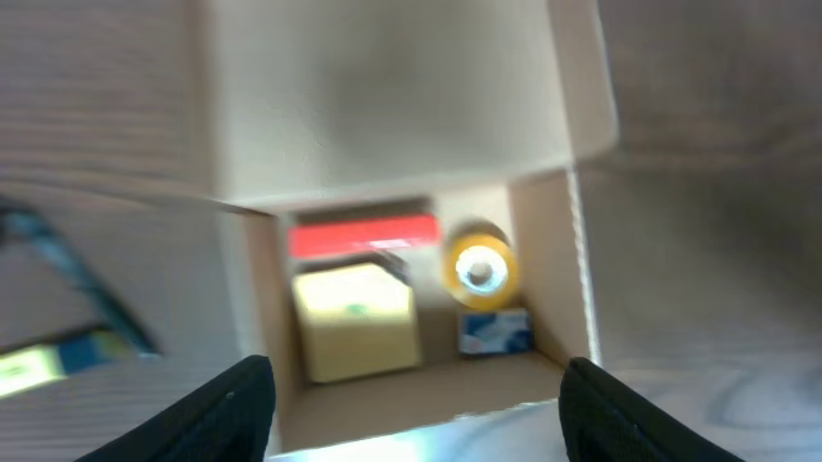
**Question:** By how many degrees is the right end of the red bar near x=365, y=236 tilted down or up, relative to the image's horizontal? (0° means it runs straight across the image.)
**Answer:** up by 6 degrees

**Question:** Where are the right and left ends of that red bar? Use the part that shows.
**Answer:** x=439, y=228 and x=290, y=245

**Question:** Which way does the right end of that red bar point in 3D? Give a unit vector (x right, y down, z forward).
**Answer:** (0.99, -0.11, -0.01)

